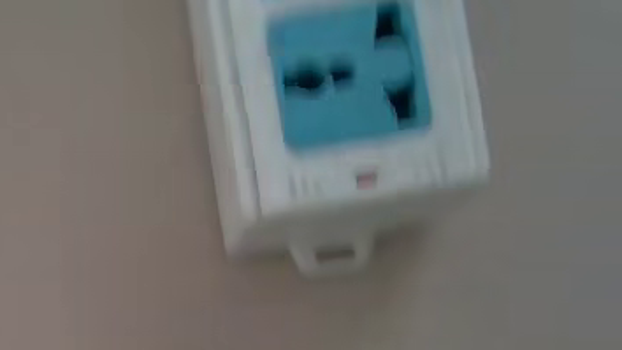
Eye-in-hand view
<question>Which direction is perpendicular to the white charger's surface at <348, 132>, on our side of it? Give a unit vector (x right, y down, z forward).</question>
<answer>(0.17, -0.27, -0.95)</answer>
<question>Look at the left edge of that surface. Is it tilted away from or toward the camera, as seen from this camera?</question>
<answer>toward</answer>
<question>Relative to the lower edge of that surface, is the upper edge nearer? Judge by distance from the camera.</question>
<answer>no</answer>
